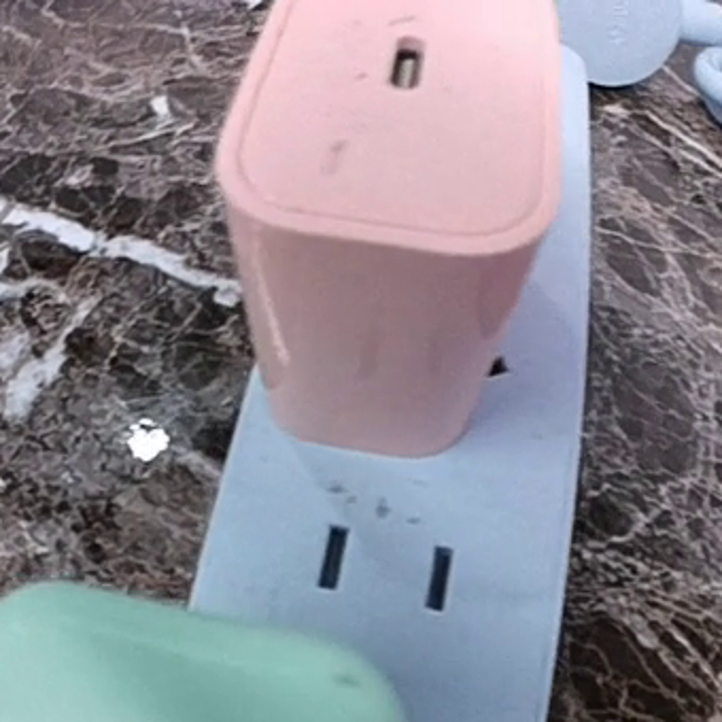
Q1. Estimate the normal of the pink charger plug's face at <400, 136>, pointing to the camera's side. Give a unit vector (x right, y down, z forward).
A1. [0.04, -0.47, -0.88]

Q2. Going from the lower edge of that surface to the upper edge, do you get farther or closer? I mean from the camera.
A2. Farther

